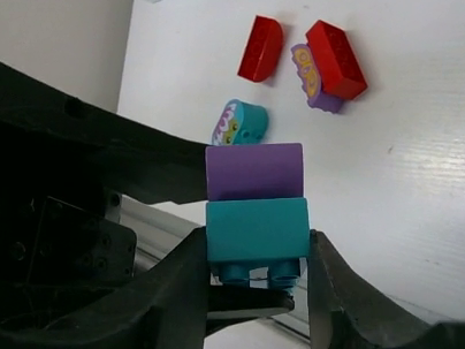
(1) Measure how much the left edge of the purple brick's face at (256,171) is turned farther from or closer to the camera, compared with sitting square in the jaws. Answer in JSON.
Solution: {"direction": "closer", "degrees": 5}
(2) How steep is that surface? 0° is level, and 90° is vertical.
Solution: 53°.
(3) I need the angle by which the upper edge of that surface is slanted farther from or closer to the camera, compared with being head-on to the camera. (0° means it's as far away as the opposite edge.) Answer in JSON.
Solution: {"direction": "closer", "degrees": 2}
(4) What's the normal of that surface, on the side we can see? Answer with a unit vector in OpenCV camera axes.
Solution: [-0.03, 0.05, -1.00]
